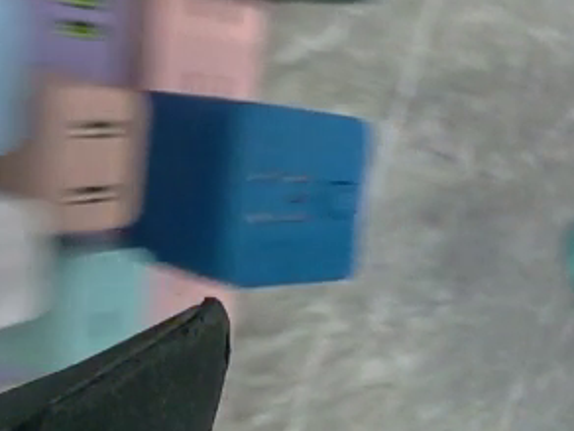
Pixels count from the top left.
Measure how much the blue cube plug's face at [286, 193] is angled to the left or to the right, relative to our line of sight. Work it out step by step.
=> Normal (right, down, forward): (0.64, 0.14, -0.75)
Result: 40° right.
